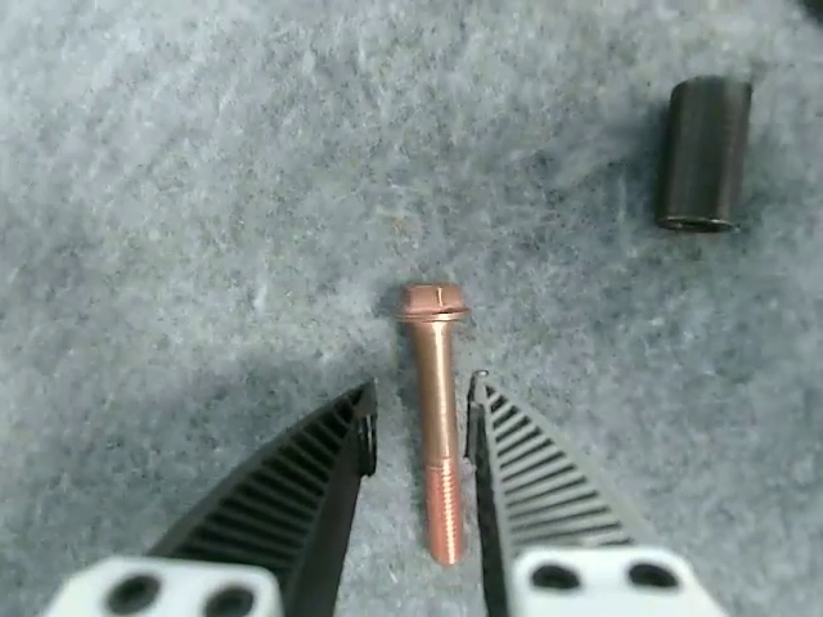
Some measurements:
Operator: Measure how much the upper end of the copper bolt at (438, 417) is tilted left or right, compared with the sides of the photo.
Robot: left by 3°
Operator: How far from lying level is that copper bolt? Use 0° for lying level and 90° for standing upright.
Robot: 4°
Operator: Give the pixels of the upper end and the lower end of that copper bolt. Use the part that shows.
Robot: (431, 285) and (446, 563)
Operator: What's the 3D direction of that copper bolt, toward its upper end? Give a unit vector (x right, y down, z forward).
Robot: x=-0.06, y=-1.00, z=-0.06
